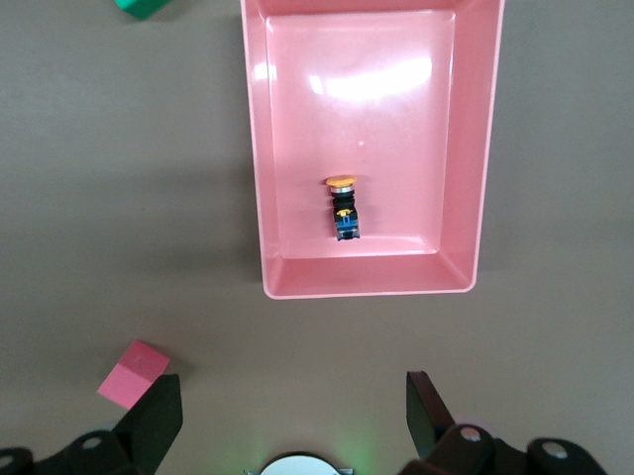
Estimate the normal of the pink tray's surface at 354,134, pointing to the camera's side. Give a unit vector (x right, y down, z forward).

(0.00, 0.32, -0.95)

